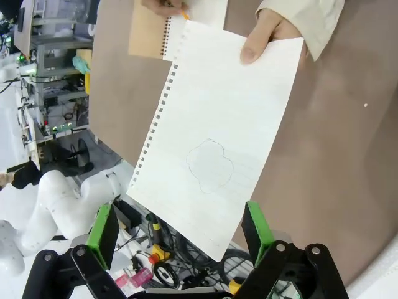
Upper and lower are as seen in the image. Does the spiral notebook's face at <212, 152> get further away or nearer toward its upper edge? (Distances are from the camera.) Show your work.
Normal (right, down, forward): x=-0.38, y=-0.15, z=-0.91
Result: Further away
